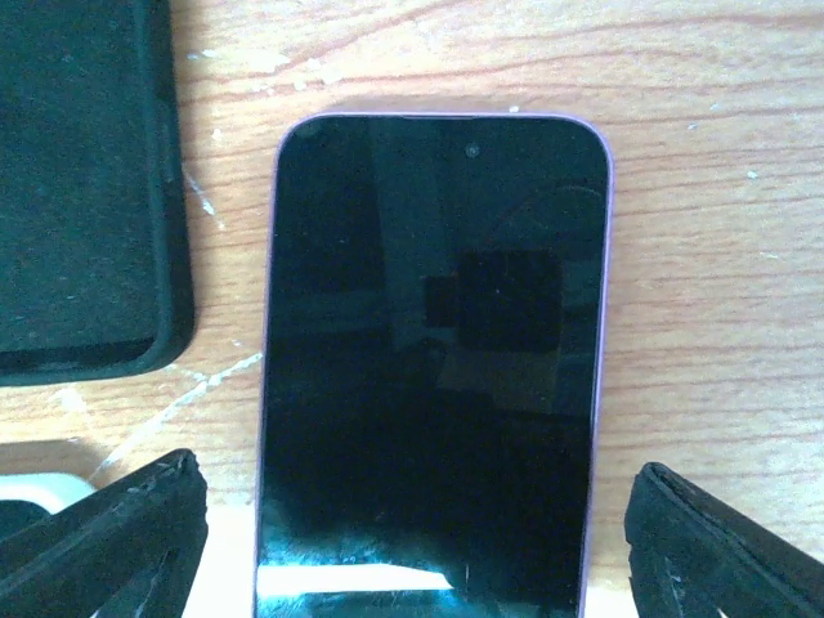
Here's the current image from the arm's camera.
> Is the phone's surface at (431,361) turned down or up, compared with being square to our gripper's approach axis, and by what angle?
27° up
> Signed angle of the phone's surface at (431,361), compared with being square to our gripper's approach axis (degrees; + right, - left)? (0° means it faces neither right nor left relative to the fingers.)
-7
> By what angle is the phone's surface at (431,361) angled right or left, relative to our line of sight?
5° left
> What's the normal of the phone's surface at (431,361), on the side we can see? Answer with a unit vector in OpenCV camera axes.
x=-0.13, y=0.02, z=-0.99
